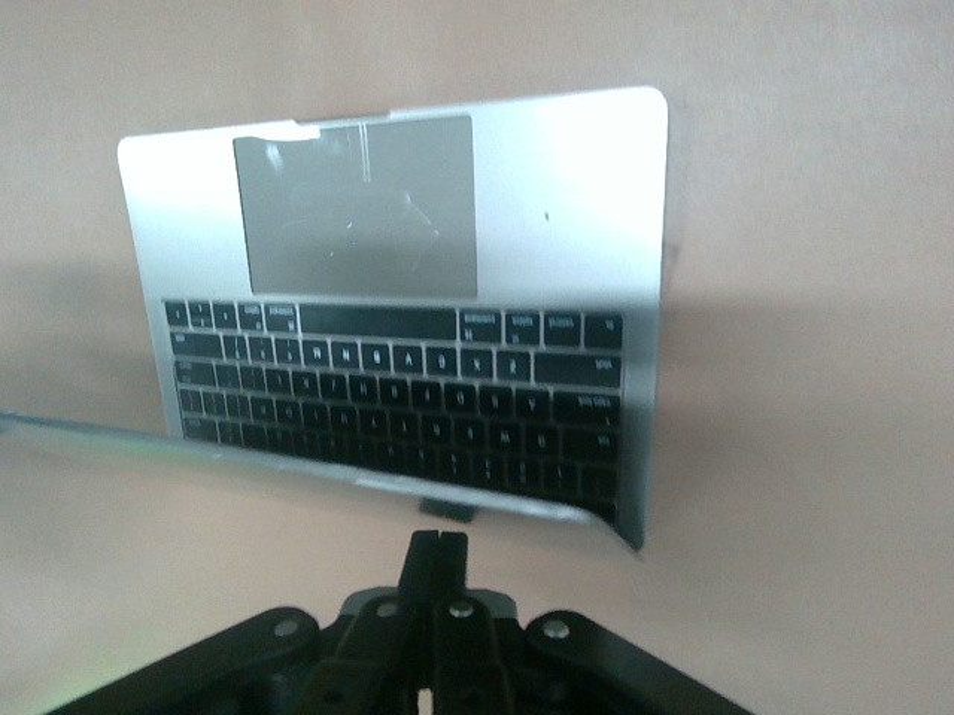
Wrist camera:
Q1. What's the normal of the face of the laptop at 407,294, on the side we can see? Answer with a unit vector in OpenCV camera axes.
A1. [-0.35, 0.24, -0.90]

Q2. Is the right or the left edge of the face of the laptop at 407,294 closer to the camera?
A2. right

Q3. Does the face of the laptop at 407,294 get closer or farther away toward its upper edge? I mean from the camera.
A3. closer

